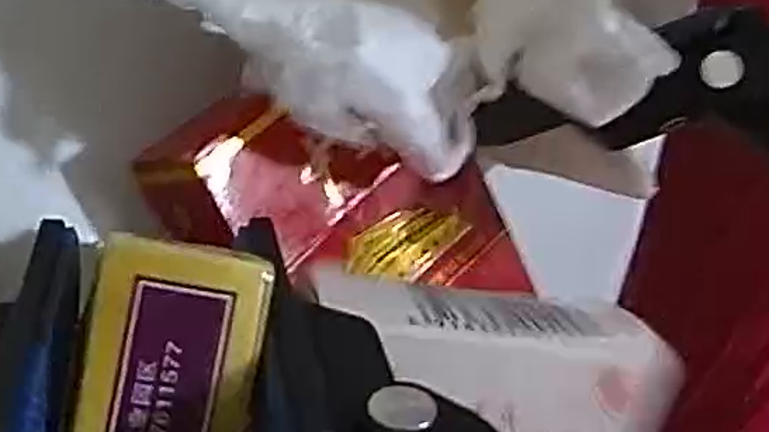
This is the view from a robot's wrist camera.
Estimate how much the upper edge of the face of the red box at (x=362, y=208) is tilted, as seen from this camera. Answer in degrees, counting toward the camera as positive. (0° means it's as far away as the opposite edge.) -3
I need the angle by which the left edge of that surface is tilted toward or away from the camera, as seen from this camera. toward by 39°
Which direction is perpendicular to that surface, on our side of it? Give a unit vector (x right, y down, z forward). (0.65, -0.03, -0.76)
